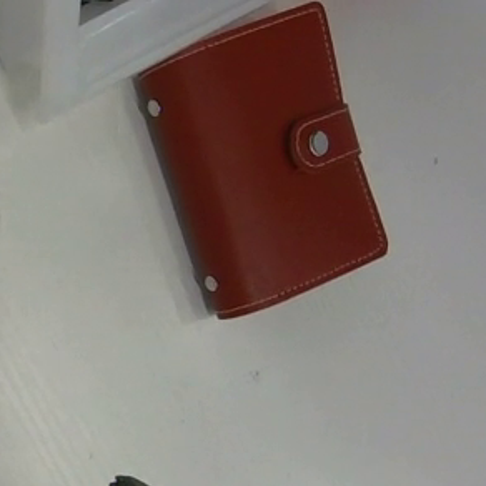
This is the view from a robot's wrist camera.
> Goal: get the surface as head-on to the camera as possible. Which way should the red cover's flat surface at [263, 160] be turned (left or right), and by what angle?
turn it 37 degrees left
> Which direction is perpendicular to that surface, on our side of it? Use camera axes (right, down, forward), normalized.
(0.58, -0.08, -0.81)
